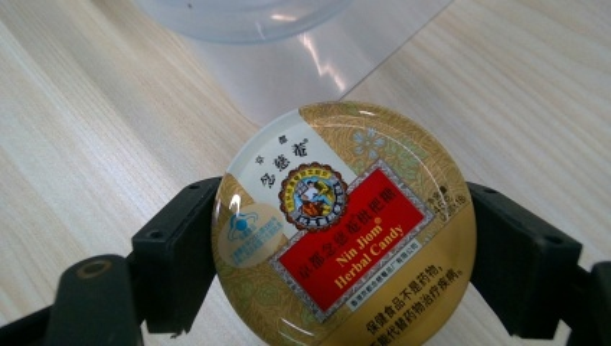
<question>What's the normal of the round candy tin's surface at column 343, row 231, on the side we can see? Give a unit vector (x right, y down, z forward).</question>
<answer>[-0.03, -0.11, -0.99]</answer>
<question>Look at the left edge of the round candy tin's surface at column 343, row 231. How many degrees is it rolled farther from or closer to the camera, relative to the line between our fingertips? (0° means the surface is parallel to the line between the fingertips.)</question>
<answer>farther by 2°</answer>
